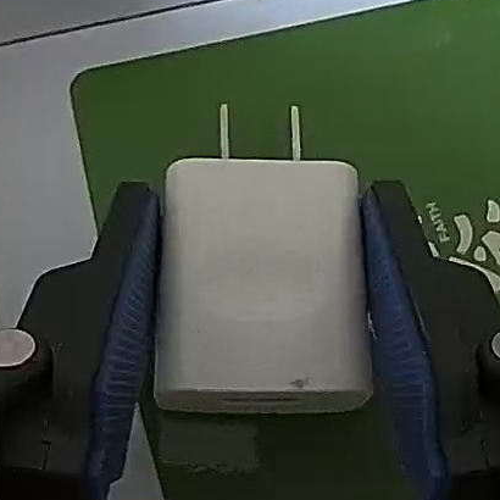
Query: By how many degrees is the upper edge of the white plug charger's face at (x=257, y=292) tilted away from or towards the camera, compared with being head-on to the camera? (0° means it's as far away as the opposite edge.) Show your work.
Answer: Normal (right, down, forward): x=0.05, y=-0.30, z=-0.95
Result: Away by 14°
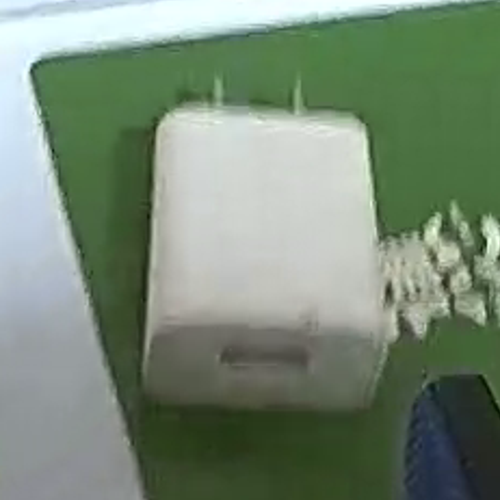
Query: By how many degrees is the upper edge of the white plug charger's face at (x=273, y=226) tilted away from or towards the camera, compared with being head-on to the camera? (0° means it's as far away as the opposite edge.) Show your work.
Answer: Normal (right, down, forward): x=0.17, y=-0.59, z=-0.79
Result: Away by 38°
